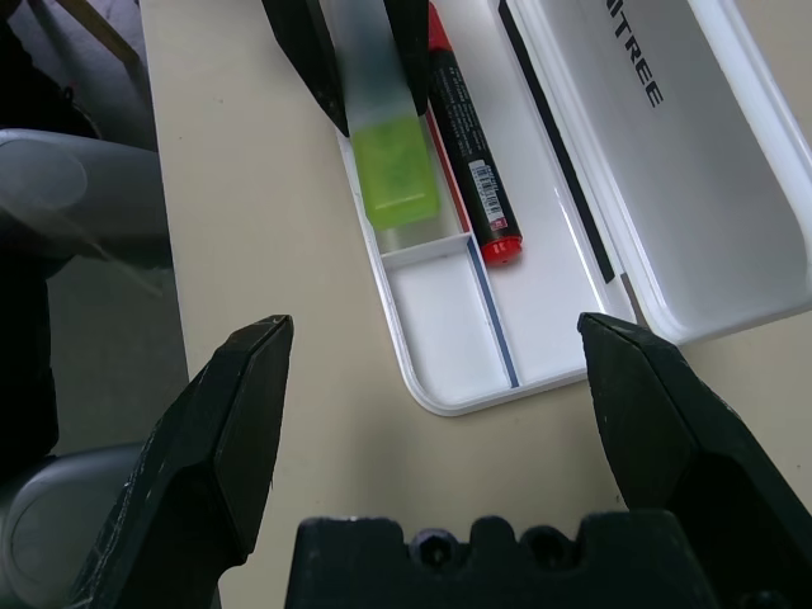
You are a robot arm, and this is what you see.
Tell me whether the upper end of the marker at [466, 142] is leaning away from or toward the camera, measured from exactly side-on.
Away.
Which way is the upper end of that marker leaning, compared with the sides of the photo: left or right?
Left.
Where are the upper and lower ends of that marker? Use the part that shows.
[423, 5] and [504, 264]
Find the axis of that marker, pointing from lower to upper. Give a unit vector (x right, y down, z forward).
x=-0.23, y=-0.94, z=0.26
